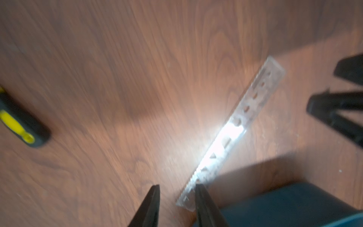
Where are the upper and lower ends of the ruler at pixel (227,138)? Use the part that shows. (282,60) and (178,207)
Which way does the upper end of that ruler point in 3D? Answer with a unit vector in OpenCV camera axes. x=0.55, y=-0.83, z=-0.14
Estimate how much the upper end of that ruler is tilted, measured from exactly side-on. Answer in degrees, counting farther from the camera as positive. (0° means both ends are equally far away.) -6
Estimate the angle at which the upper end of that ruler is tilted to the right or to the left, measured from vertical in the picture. 35 degrees to the right.
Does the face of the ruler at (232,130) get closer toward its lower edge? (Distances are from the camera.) Nope.
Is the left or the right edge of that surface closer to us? The left edge.
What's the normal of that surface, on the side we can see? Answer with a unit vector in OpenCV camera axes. x=0.14, y=0.25, z=-0.96
